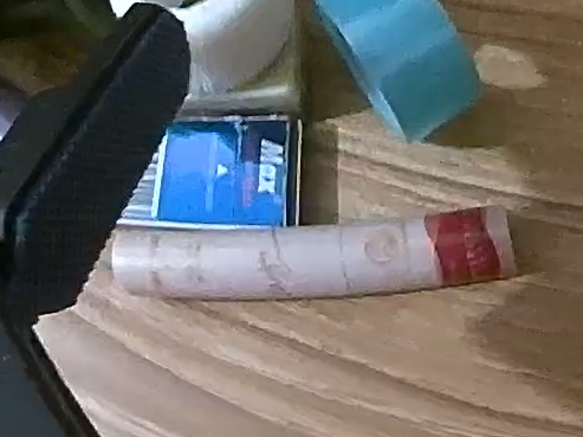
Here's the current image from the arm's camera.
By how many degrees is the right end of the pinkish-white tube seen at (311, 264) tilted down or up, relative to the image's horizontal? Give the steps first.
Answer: Ends: right (512, 241); left (109, 264)
Result: Up by 3 degrees.
